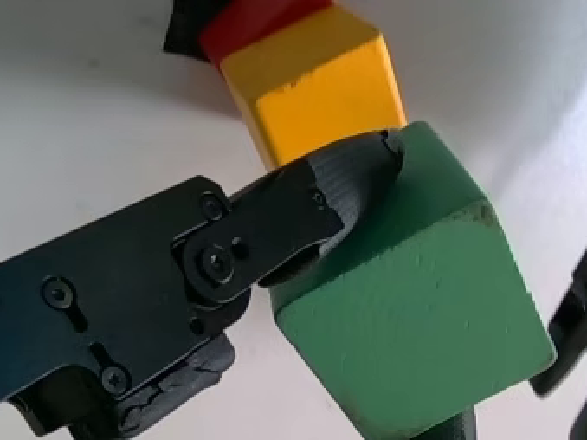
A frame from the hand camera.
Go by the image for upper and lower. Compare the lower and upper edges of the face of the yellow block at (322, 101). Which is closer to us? The upper edge
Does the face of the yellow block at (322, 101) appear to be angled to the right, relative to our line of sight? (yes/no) Yes
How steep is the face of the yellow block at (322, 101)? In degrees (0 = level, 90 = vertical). 1 degree
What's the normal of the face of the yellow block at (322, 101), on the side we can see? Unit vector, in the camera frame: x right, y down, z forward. (0.22, 0.39, -0.89)
